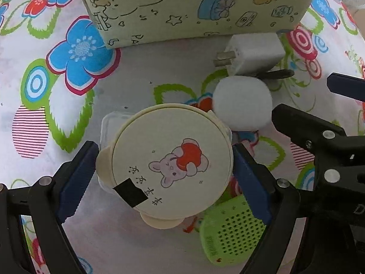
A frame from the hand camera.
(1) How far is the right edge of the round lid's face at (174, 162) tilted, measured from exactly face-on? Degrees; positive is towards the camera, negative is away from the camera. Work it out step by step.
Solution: Normal (right, down, forward): x=0.12, y=0.06, z=-0.99
Result: -5
